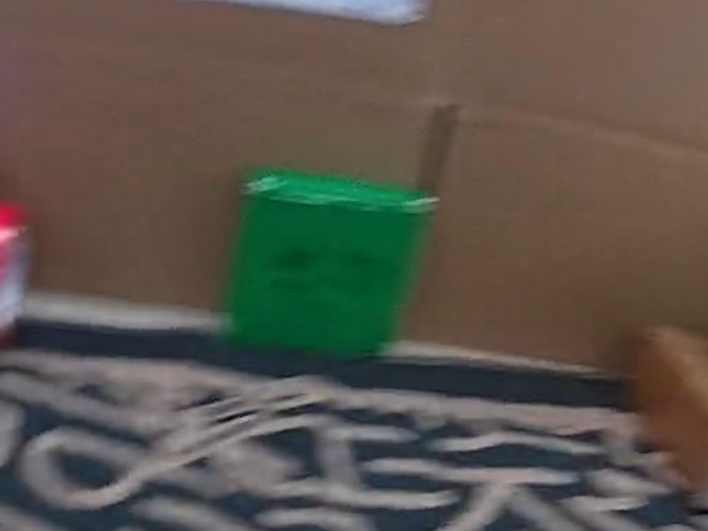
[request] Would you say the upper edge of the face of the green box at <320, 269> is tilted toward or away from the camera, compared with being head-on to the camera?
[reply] Toward.
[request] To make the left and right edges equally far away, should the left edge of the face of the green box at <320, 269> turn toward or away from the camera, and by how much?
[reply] Turn it 7 degrees away from the camera.
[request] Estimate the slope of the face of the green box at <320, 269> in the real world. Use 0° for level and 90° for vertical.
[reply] 89 degrees.
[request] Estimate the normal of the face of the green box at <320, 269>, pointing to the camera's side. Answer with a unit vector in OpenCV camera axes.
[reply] (0.14, 0.41, -0.90)
